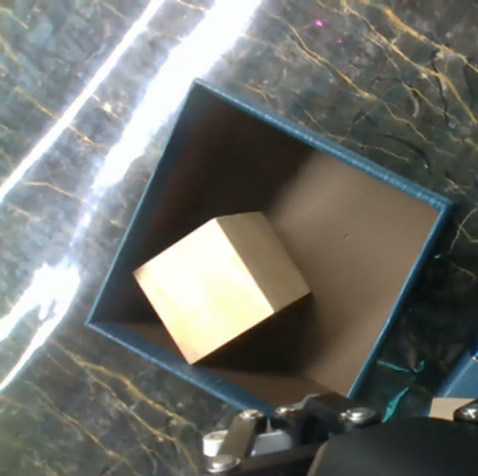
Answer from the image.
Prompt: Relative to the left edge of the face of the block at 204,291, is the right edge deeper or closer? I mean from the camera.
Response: closer

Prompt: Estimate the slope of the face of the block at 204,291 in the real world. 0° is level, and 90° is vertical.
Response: 1°

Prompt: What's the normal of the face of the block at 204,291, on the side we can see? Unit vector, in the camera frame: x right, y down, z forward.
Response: [-0.41, 0.08, -0.91]

